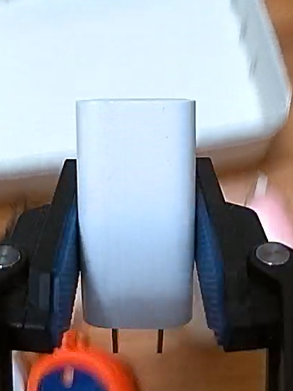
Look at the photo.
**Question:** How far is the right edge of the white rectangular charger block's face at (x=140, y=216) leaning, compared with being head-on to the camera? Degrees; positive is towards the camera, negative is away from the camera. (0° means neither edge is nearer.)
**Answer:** -2

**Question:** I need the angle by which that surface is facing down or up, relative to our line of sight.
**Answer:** Down by 14 degrees.

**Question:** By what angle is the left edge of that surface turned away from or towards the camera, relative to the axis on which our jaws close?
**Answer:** Towards by 2 degrees.

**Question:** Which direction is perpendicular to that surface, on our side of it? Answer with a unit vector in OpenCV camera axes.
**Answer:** [0.05, 0.20, -0.98]

